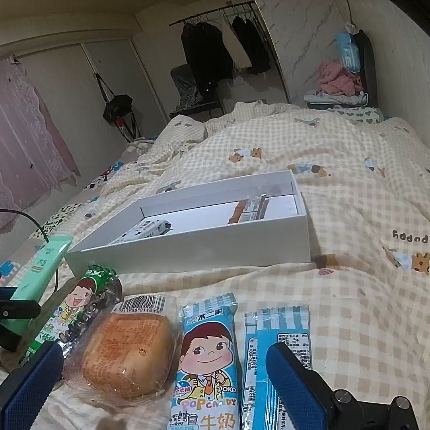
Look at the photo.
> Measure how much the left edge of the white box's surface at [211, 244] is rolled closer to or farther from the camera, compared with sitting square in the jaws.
24 deg farther.
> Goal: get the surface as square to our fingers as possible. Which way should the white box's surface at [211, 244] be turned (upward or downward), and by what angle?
Turn it 19 deg up.
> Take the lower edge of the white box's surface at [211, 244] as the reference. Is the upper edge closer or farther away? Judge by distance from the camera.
Closer.
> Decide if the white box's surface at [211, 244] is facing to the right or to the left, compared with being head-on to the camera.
Left.
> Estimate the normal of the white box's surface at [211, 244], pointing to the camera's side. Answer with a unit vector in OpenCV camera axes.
x=-0.23, y=0.31, z=-0.92
